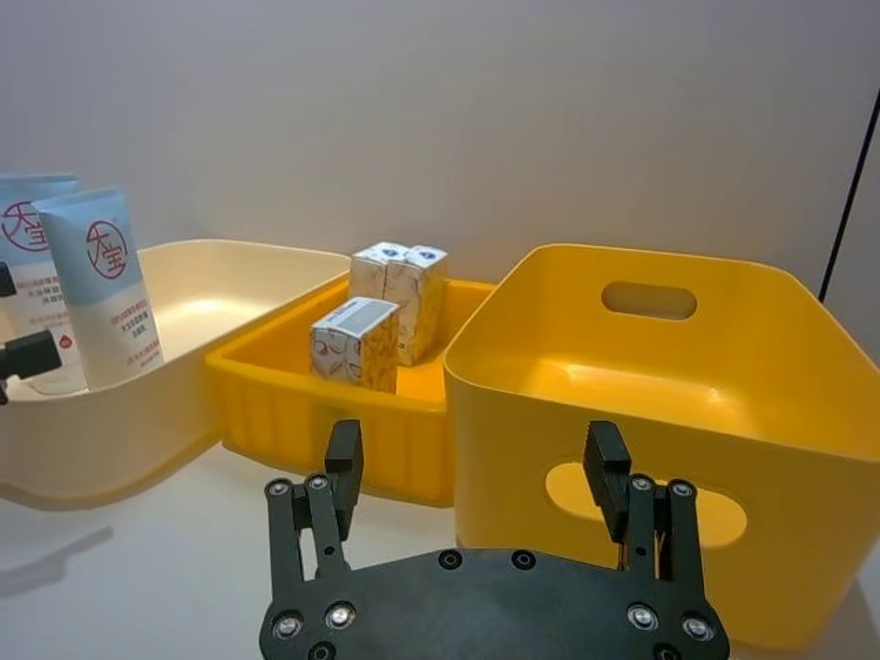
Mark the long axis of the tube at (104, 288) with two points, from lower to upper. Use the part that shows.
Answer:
(129, 381) and (78, 191)
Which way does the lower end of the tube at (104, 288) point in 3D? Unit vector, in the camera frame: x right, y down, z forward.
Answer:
x=0.09, y=0.95, z=0.29
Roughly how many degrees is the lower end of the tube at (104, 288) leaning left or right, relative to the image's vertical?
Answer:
15 degrees right
